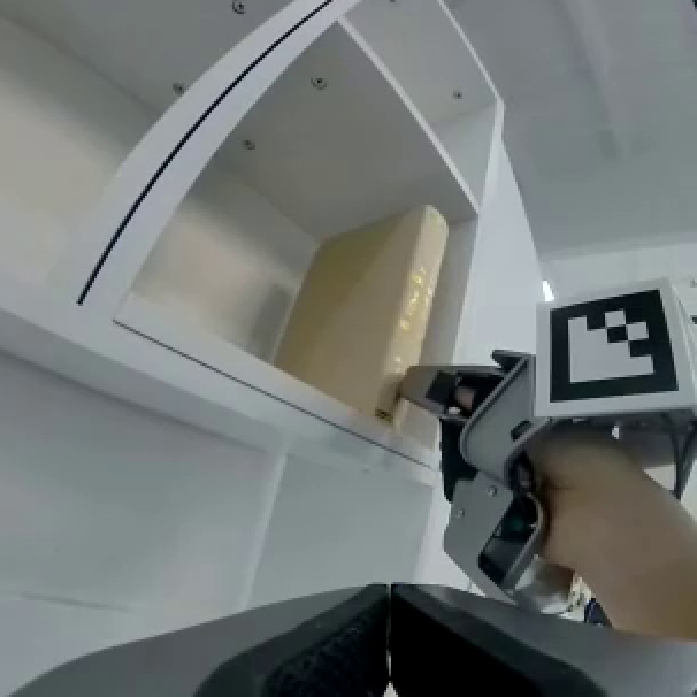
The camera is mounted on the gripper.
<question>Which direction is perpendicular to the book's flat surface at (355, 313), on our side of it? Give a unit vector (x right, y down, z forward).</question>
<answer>(-0.67, -0.44, -0.60)</answer>
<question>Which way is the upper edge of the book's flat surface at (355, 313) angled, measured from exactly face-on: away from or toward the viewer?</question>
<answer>Away</answer>
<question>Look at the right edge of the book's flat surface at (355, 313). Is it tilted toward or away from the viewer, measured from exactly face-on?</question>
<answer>Toward</answer>
